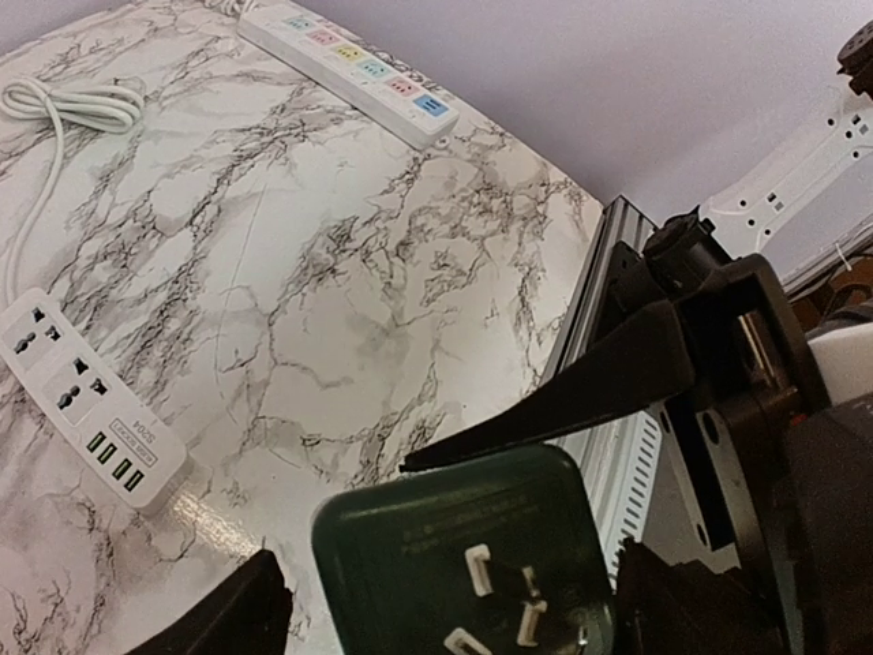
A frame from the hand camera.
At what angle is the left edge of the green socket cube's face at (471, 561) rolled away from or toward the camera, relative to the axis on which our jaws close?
17 degrees toward the camera

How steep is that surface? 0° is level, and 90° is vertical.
12 degrees

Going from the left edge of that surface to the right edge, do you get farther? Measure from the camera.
yep

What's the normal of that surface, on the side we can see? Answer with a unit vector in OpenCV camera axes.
(0.26, -0.37, -0.89)

